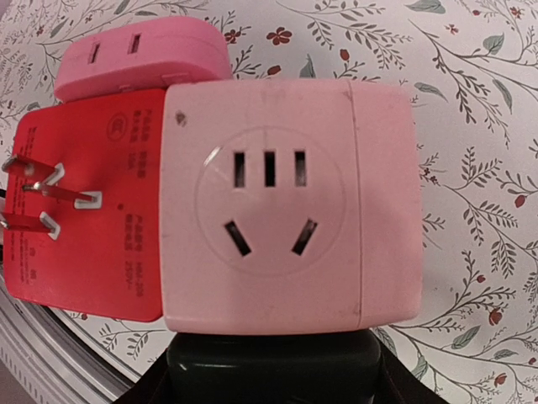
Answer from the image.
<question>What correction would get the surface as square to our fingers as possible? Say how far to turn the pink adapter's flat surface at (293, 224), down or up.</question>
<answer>turn it 30 degrees down</answer>
